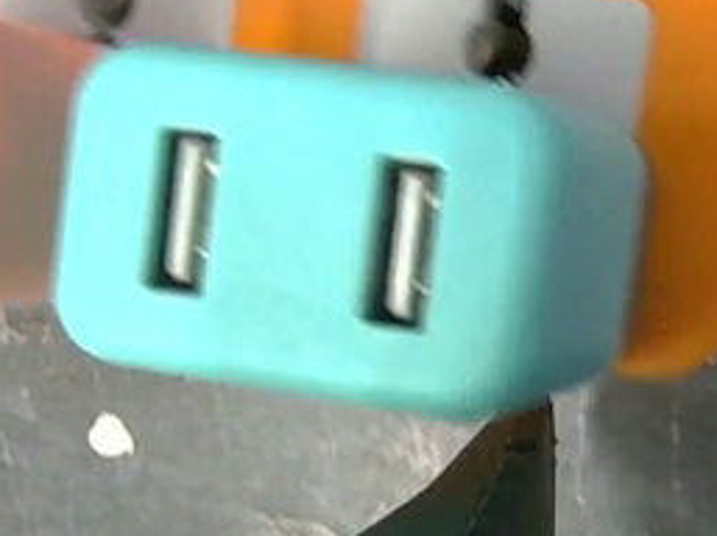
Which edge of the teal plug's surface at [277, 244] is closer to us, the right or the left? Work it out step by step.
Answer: Normal (right, down, forward): (-0.37, -0.02, -0.93)
Result: Right.
